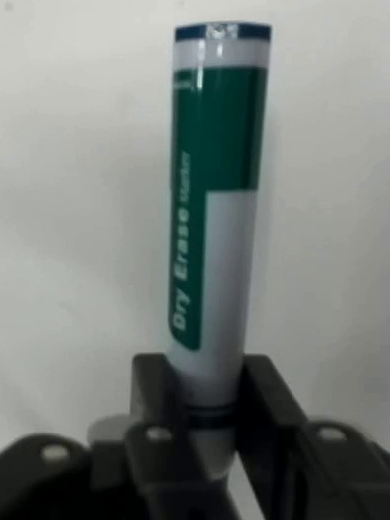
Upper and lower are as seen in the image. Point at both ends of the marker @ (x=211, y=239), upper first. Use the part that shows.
(x=223, y=22) and (x=199, y=442)

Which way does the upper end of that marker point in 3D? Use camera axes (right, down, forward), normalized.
(0.04, -0.96, -0.28)

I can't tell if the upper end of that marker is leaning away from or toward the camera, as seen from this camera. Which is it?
toward

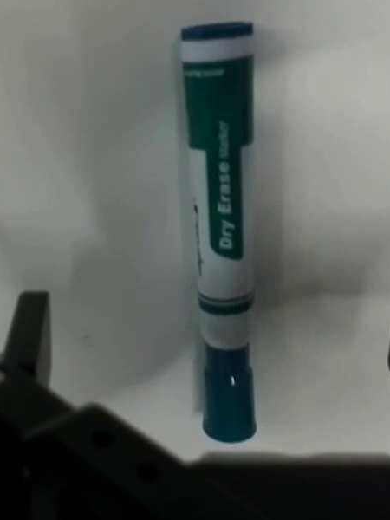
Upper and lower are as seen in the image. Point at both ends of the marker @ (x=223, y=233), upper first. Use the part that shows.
(x=220, y=22) and (x=227, y=441)

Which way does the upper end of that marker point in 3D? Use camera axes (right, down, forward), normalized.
(-0.03, -0.88, -0.47)

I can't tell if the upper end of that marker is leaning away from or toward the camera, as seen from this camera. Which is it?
toward

